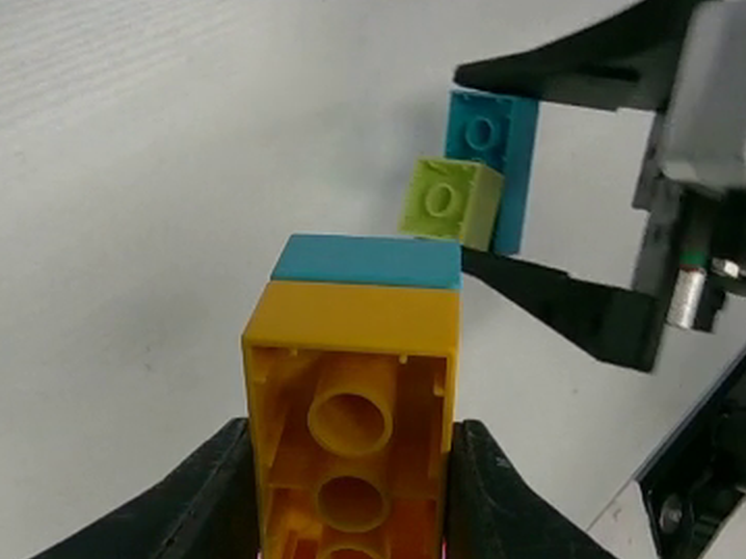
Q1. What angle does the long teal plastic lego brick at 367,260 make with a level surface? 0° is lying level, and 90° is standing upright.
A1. 46°

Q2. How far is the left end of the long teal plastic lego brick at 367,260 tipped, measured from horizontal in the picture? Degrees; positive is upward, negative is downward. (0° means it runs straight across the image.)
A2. 2

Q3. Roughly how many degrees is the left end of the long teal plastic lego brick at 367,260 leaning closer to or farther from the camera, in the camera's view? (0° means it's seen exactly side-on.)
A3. Farther by 6°

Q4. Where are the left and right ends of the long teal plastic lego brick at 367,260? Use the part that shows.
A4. 273,257 and 461,264

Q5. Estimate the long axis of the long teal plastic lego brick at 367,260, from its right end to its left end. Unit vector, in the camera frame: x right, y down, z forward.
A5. [-0.99, -0.04, 0.09]

